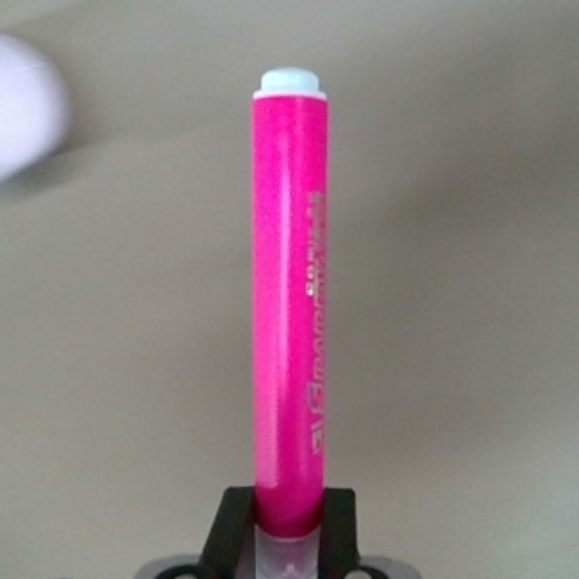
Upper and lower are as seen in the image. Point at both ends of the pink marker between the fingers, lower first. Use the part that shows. (286, 537) and (291, 68)
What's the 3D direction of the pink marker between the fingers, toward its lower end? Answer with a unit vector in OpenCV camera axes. x=-0.01, y=0.99, z=0.16
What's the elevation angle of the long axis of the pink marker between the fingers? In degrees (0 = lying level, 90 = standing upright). 20 degrees.
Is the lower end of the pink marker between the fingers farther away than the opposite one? Yes.
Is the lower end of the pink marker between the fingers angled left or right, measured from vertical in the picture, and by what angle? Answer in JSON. {"direction": "left", "degrees": 1}
